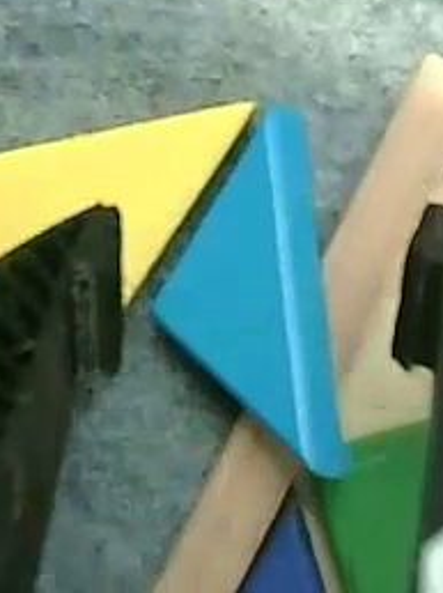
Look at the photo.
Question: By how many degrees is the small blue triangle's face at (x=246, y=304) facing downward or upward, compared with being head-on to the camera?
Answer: downward by 4°

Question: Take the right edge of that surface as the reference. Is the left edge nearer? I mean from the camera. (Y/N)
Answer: N

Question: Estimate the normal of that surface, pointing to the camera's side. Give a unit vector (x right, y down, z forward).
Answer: x=-0.49, y=0.05, z=-0.87

